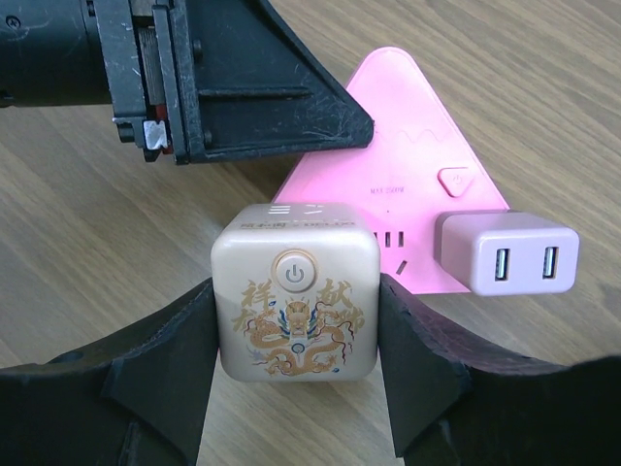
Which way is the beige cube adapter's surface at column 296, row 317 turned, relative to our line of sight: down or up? Down
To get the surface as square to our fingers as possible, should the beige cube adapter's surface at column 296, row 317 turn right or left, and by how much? Turn it left by 1 degree
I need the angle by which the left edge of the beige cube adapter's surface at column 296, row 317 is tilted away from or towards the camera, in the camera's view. Away by 2 degrees
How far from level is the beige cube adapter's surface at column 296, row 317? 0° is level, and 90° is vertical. 20 degrees
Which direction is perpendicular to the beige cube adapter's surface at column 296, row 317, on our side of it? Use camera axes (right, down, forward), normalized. x=0.00, y=0.16, z=-0.99
